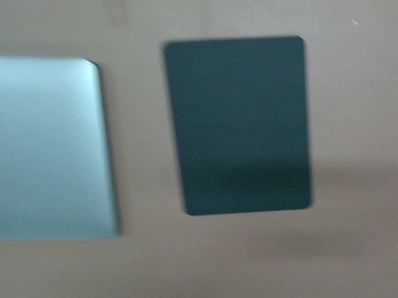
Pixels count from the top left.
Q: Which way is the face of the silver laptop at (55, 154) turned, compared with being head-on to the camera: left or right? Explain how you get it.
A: Normal (right, down, forward): (-0.22, 0.15, -0.96)
Result: Left
